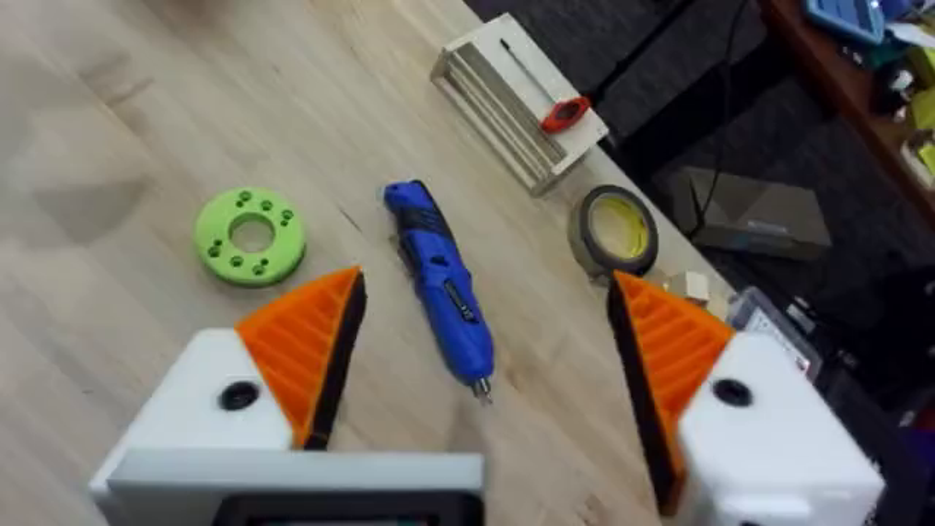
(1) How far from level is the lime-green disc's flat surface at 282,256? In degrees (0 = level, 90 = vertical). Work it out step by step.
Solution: Normal (right, down, forward): x=0.35, y=-0.32, z=-0.88
Up: x=0.36, y=-0.31, z=-0.88
Result: 1°
